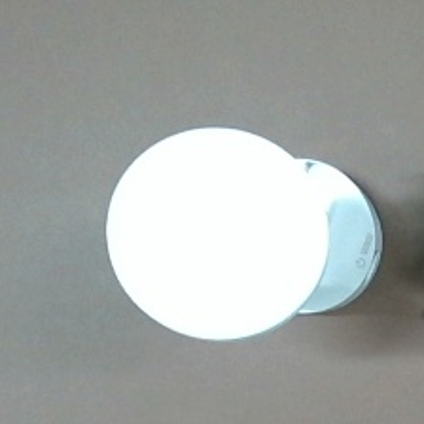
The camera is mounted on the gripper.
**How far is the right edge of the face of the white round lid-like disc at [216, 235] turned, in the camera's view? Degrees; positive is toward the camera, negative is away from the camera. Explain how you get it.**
Normal (right, down, forward): (-0.20, -0.26, -0.95)
Result: 12

